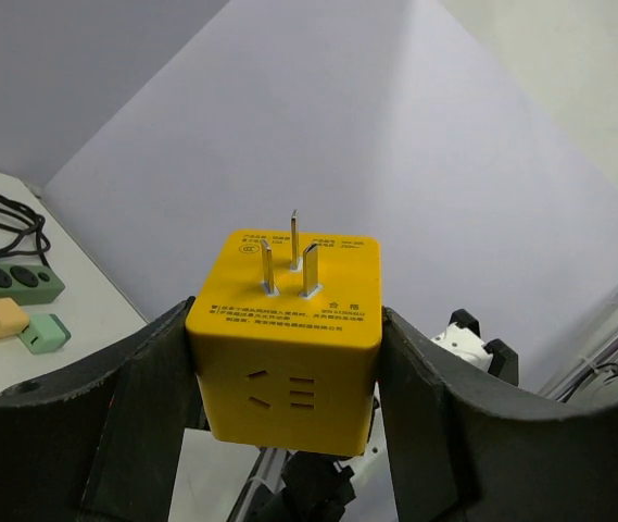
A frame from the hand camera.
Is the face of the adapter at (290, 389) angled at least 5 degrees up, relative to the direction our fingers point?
yes
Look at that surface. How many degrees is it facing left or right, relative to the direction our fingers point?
left by 6 degrees
